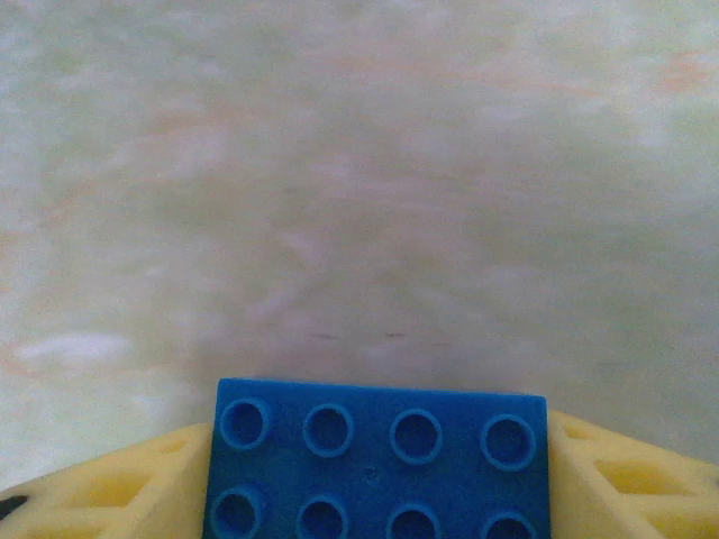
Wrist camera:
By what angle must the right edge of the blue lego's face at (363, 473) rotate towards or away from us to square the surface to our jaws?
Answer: turn it 3° away from us
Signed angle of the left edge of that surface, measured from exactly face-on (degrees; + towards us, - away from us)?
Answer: -4
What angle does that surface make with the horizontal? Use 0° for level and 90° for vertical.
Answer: 0°
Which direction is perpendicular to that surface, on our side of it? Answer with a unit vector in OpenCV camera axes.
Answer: (-0.08, -0.23, -0.97)
